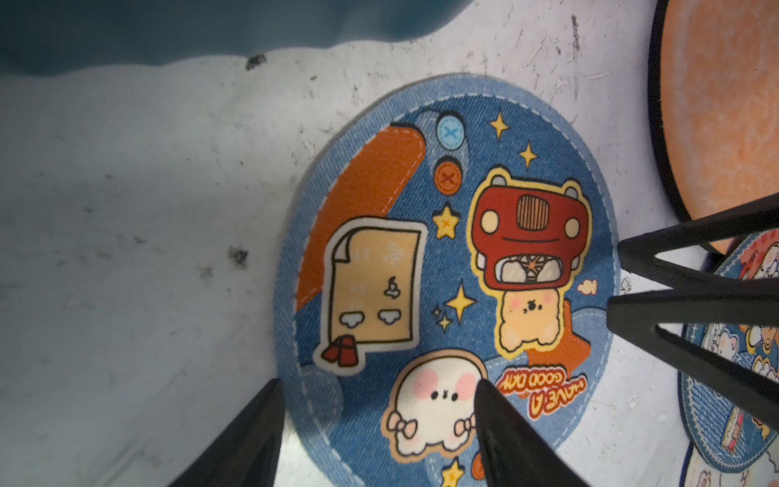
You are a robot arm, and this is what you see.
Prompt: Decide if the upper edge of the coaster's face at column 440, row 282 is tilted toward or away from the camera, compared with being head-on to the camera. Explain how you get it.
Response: Normal (right, down, forward): [0.35, 0.07, -0.94]
Result: toward the camera

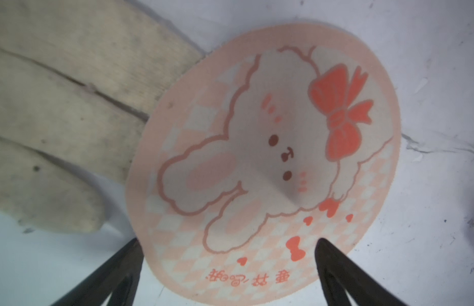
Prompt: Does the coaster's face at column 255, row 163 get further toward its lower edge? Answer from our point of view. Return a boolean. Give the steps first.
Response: Normal (right, down, forward): [0.29, 0.35, -0.89]
Result: true

